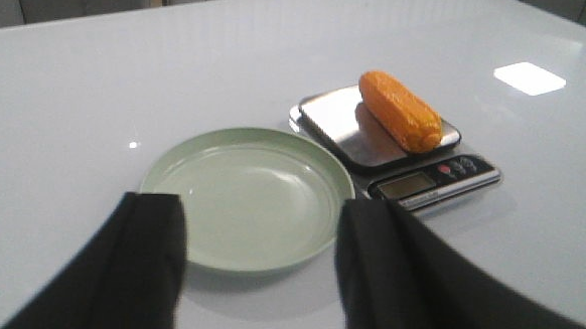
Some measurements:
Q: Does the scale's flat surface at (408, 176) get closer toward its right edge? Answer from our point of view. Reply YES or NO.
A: NO
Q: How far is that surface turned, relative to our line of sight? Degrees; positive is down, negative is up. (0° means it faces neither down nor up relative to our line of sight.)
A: -47
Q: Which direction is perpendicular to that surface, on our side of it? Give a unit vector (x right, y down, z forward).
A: (0.10, -0.72, -0.69)
